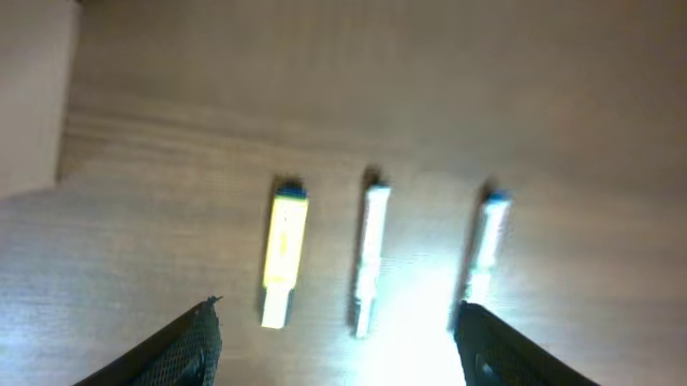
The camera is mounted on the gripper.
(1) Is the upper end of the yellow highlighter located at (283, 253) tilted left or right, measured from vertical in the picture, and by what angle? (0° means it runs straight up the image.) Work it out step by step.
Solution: Ends: upper (292, 183); lower (274, 328)
Result: Right by 7°
